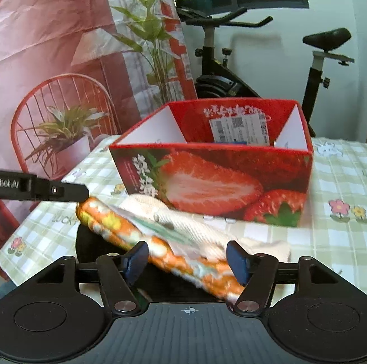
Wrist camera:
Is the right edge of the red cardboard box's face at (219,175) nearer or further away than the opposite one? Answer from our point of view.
Nearer.
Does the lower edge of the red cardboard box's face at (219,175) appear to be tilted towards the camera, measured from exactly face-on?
No.
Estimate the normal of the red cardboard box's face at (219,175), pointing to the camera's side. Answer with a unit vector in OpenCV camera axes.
(-0.39, 0.60, -0.70)
